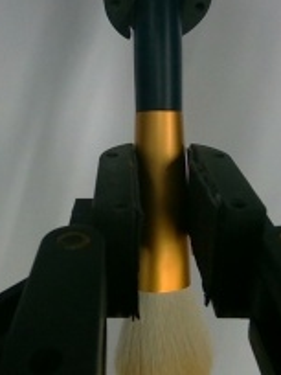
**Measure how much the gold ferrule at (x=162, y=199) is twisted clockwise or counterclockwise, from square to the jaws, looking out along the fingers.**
Counterclockwise by 2°.

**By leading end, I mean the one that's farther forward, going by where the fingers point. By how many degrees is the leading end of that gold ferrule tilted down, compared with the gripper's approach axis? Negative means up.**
-71

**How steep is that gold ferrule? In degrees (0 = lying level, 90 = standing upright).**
9°.

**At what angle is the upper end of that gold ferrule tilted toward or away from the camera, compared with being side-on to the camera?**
Toward by 6°.

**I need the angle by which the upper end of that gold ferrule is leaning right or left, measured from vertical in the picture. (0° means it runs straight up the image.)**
Left by 1°.

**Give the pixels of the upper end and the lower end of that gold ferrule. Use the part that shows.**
(x=160, y=110) and (x=165, y=291)

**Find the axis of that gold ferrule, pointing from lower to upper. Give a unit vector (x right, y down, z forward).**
[-0.02, -1.00, -0.06]

